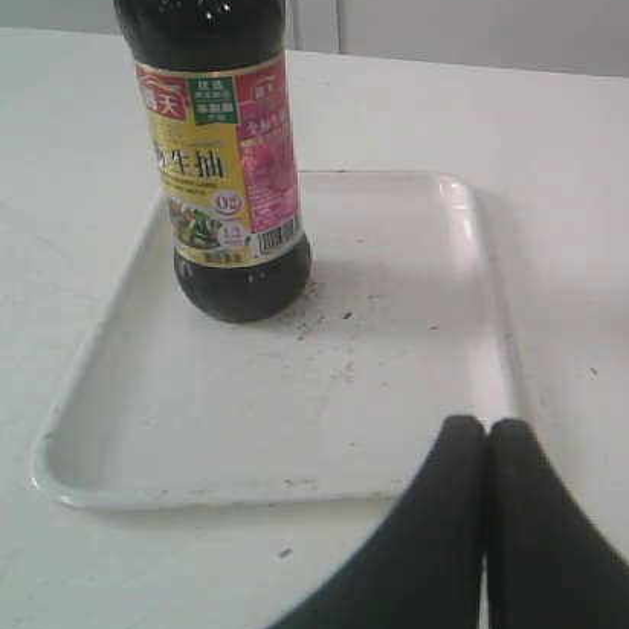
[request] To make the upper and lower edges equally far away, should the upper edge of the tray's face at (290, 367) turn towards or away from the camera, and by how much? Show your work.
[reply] Normal (right, down, forward): (-0.06, -0.77, -0.63)
Result: Turn it 47° towards the camera.
